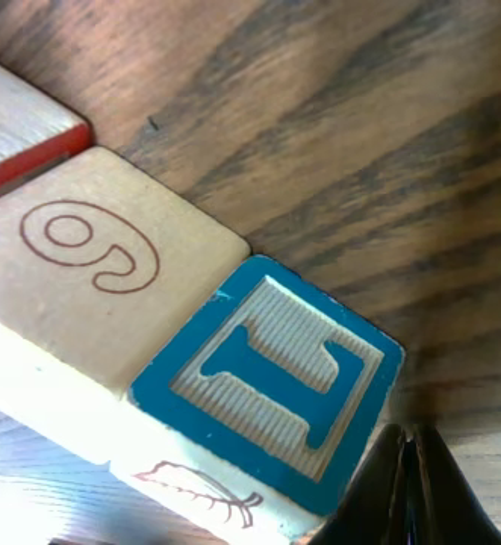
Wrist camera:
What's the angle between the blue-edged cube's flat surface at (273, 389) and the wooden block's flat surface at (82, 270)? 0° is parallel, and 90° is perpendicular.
0 degrees
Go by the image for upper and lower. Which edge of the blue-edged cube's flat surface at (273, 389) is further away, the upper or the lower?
the upper edge
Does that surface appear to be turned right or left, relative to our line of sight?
right
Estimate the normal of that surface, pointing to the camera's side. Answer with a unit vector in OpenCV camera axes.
x=0.25, y=-0.57, z=-0.78
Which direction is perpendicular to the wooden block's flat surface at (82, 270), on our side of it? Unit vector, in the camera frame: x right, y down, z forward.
x=0.26, y=-0.57, z=-0.78
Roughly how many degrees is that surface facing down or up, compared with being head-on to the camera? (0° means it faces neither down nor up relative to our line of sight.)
up by 35 degrees
